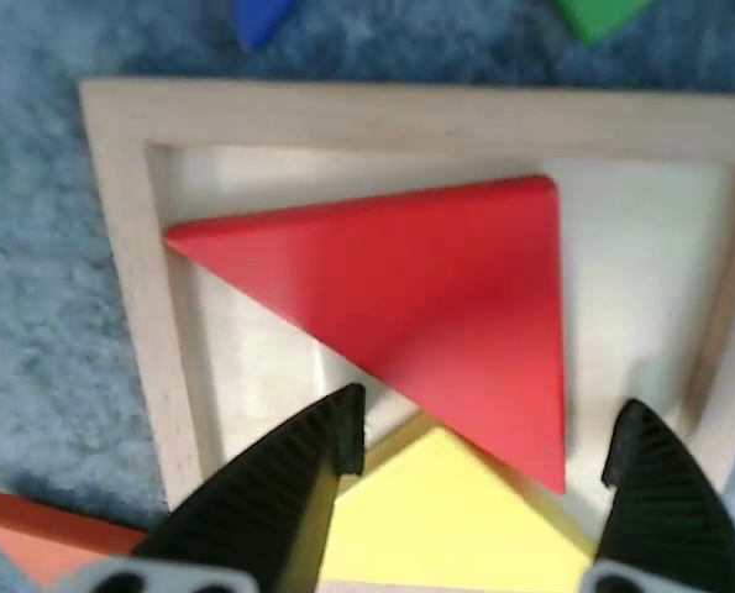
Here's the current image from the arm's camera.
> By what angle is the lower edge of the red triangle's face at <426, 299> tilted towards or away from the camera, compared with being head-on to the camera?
Away by 26 degrees.
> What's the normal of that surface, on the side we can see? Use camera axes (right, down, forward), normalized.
x=-0.10, y=0.43, z=-0.90
